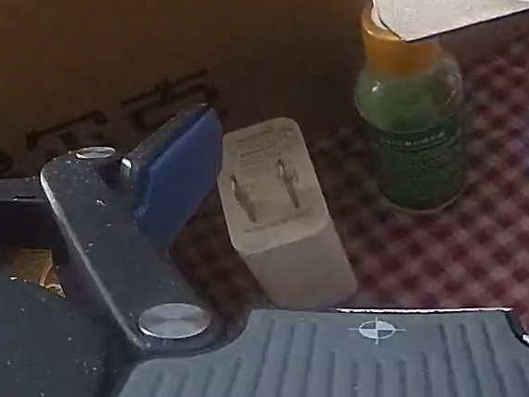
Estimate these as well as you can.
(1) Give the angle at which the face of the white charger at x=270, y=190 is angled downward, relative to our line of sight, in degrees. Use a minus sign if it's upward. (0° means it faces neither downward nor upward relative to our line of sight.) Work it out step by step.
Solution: Normal (right, down, forward): x=-0.25, y=-0.50, z=-0.83
Result: -32
